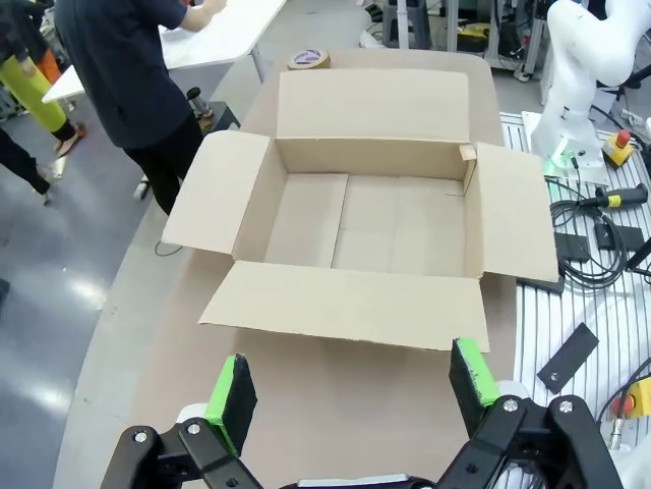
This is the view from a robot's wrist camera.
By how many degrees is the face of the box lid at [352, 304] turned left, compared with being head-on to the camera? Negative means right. 1
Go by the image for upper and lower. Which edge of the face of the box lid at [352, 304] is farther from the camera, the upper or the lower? Upper.
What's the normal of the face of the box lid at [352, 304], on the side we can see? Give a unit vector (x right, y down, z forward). x=-0.05, y=-0.86, z=-0.50
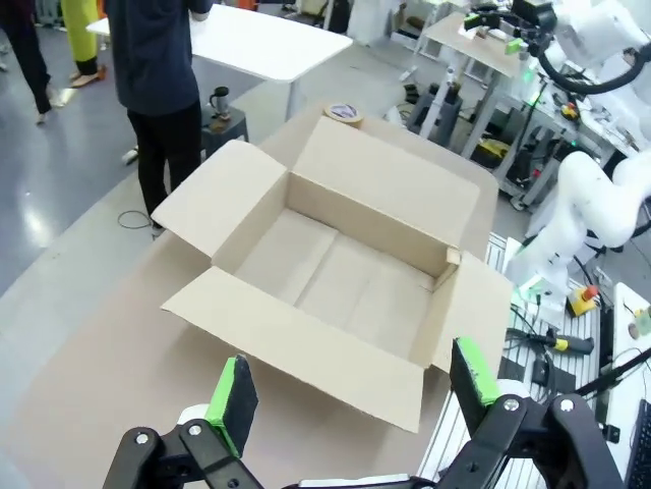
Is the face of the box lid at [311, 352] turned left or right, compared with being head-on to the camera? Right.
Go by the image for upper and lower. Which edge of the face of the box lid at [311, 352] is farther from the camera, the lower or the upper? Upper.
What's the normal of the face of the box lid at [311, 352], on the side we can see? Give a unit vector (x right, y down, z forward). x=0.36, y=-0.86, z=-0.37
